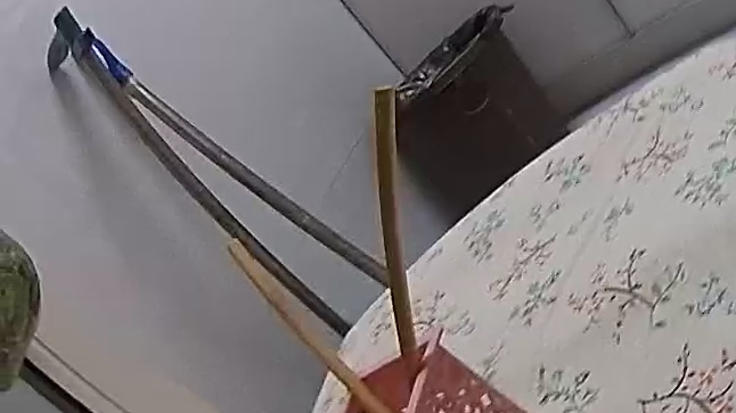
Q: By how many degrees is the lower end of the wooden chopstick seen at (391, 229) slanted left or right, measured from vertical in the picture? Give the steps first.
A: Ends: lower (412, 370); upper (383, 86)
Result: 6° right
